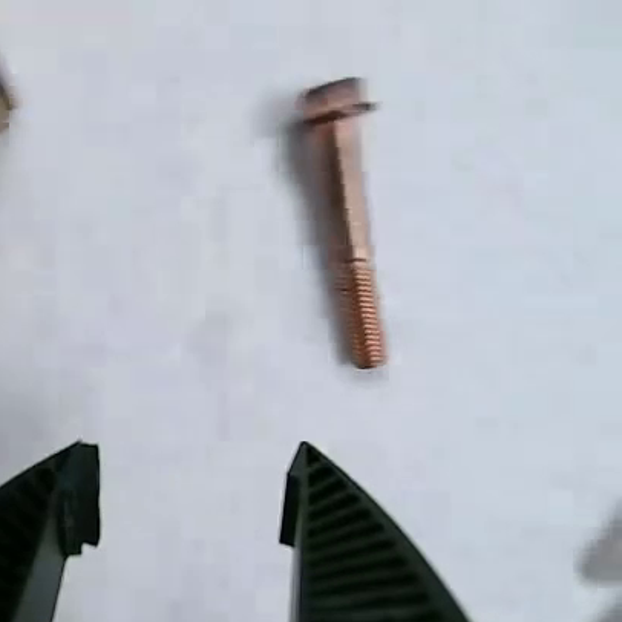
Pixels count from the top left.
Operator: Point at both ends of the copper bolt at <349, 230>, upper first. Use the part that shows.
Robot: <330, 83> and <367, 368>
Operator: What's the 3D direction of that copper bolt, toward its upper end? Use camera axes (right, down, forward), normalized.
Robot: [-0.15, -0.98, -0.12]
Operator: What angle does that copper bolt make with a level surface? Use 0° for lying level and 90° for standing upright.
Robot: 5 degrees
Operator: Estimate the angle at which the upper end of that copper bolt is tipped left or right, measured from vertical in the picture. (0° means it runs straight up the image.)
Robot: left by 8 degrees
